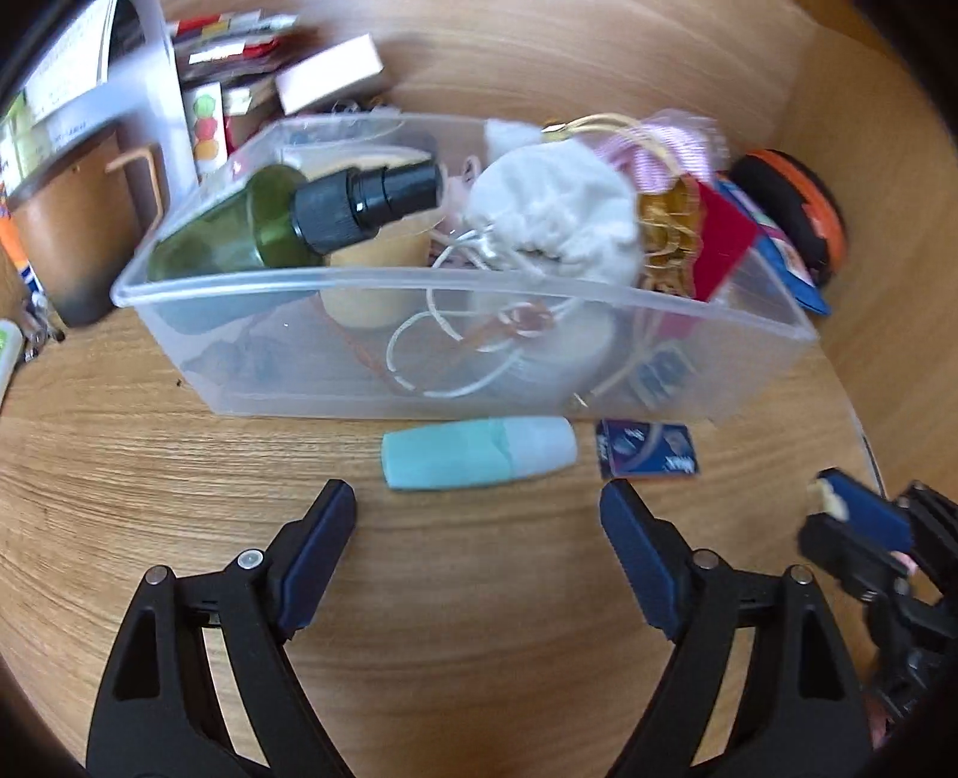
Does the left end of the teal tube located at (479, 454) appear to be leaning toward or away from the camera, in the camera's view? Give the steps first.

Ends: left (381, 464); right (576, 439)
Axis, right to left (right, down, forward): [-0.97, 0.09, -0.23]
Result: Toward the camera

